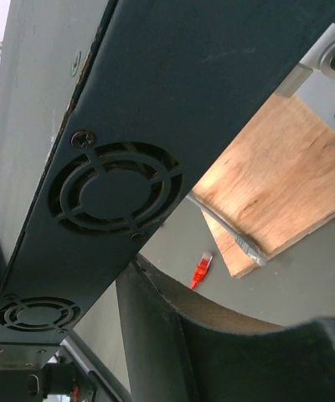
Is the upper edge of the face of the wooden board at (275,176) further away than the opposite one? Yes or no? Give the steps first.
Normal (right, down, forward): x=-0.78, y=-0.18, z=-0.60
Result: Yes
